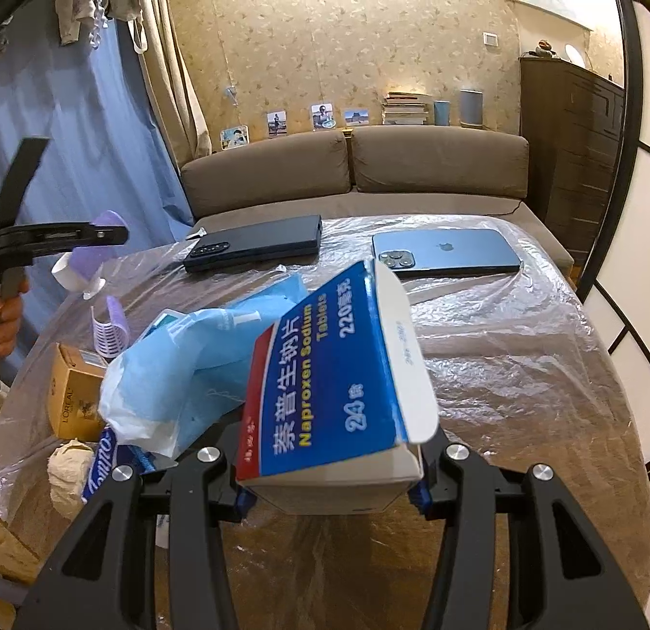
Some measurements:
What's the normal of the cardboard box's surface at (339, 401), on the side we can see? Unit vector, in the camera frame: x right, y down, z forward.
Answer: (-0.54, -0.53, -0.65)
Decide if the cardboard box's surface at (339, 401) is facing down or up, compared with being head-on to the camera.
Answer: Up.
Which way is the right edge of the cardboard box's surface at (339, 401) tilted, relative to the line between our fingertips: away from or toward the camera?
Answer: Toward.
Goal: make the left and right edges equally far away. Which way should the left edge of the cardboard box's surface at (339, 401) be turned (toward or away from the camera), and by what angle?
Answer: Turn it toward the camera by 33 degrees.
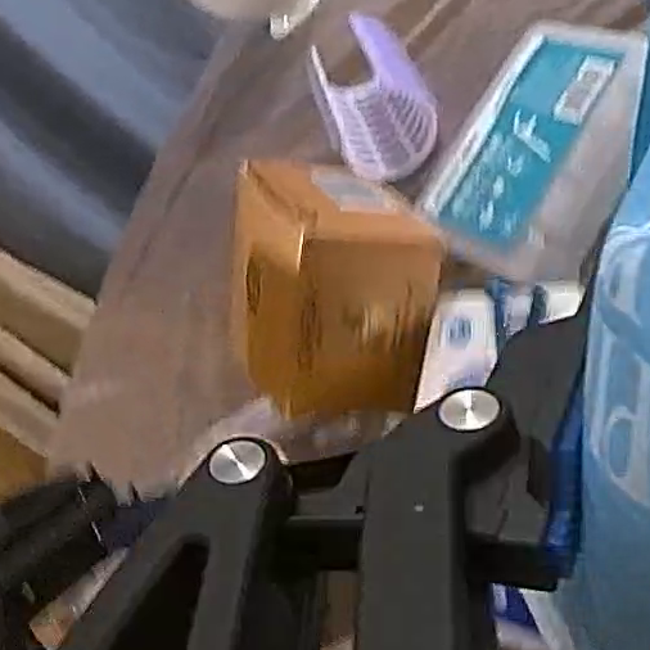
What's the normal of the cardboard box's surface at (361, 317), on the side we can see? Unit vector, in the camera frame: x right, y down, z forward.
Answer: (0.33, 0.43, -0.84)
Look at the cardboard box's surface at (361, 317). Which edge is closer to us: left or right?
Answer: Left.
